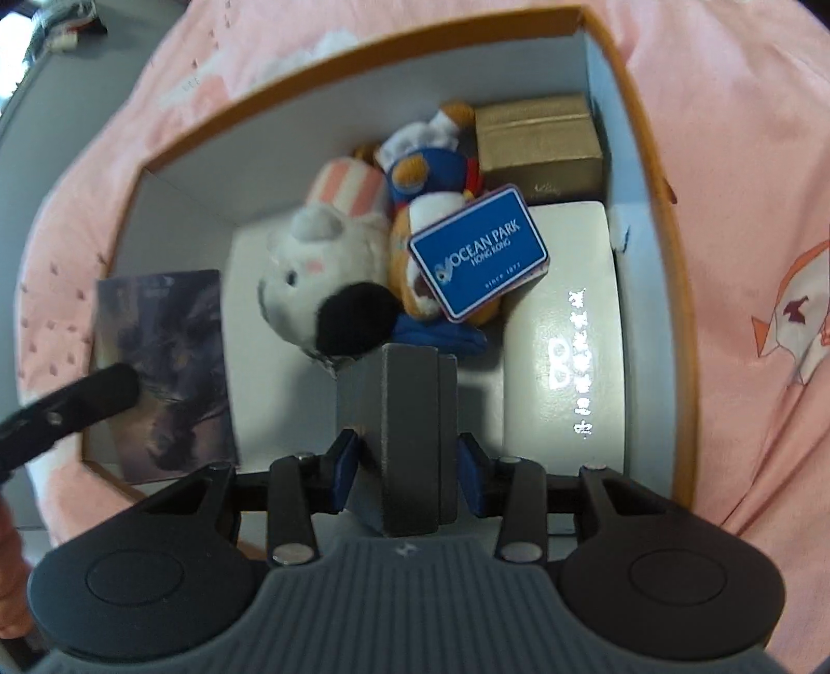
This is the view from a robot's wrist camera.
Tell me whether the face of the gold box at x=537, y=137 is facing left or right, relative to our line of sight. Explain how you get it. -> Normal (right, down, forward): [-0.40, -0.11, -0.91]
Result: Left
